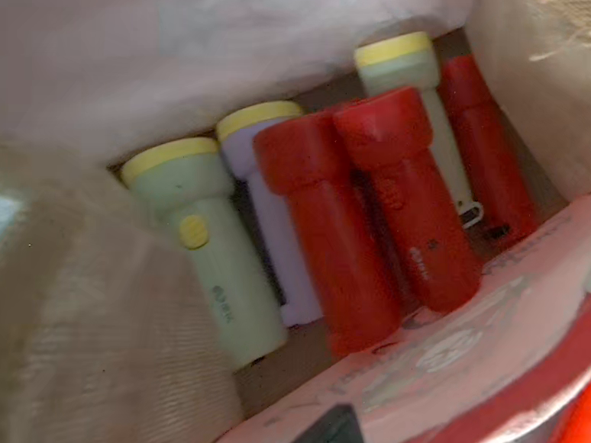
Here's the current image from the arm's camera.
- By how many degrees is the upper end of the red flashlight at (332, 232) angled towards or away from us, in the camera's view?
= 4 degrees towards
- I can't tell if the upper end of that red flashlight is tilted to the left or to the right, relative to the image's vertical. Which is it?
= Left
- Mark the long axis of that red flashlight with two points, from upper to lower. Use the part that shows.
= (291, 118) and (373, 344)
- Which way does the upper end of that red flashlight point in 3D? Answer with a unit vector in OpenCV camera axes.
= [-0.35, -0.94, -0.03]
